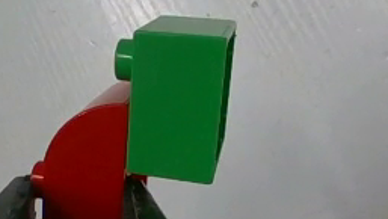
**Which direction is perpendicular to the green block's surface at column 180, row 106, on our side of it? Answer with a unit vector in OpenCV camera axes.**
(-0.07, 0.20, -0.98)

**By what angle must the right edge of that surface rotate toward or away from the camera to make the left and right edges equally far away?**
Turn it away from the camera by 6°.

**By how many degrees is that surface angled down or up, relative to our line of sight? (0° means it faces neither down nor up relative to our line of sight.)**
Down by 11°.

